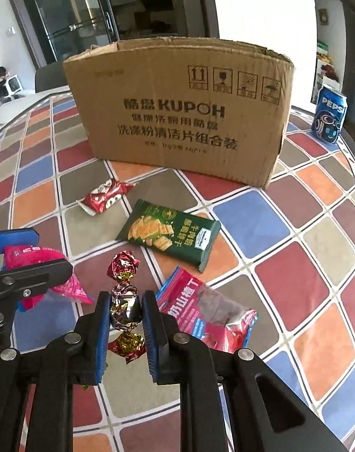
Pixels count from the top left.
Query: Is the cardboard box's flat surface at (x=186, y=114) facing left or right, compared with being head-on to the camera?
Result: left
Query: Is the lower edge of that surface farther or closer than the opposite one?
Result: farther
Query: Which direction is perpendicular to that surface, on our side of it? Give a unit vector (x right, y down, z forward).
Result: x=-0.29, y=0.79, z=-0.54
